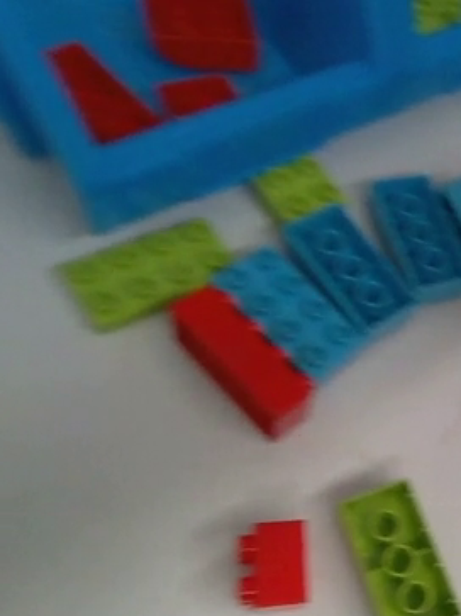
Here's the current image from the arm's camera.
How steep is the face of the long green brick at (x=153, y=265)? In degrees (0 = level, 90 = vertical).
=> 2°
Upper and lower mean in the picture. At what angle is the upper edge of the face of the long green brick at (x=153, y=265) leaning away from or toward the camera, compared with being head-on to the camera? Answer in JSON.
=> {"direction": "away", "degrees": 29}
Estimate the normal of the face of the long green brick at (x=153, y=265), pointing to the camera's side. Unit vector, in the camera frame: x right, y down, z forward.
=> [0.00, -0.43, -0.90]
